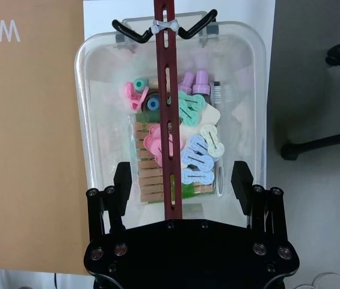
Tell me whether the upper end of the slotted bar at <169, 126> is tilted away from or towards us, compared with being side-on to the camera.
Towards us.

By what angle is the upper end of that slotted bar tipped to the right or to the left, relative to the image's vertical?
To the left by 3 degrees.

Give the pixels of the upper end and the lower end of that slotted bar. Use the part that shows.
<164, 29> and <174, 218>

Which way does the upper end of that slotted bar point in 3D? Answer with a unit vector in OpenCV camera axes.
[-0.05, -0.97, -0.24]

